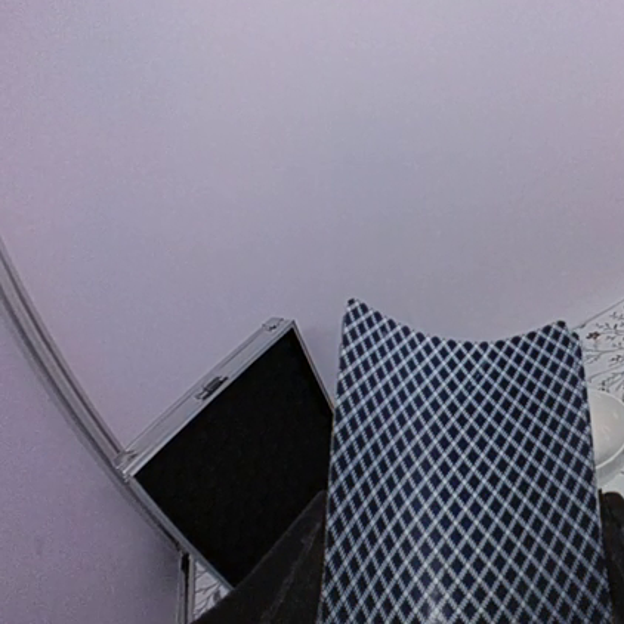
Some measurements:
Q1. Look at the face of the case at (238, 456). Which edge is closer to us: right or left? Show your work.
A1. Normal (right, down, forward): x=0.72, y=0.11, z=-0.69
Result: The left edge

